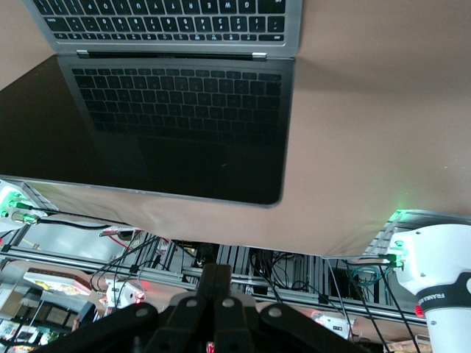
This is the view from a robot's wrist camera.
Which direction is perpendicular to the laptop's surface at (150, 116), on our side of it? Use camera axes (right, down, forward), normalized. (-0.05, -0.69, -0.72)
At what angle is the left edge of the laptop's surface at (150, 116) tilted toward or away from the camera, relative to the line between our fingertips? 2 degrees away.
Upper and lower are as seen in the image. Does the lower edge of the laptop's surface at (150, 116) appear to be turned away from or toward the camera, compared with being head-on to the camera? Toward.
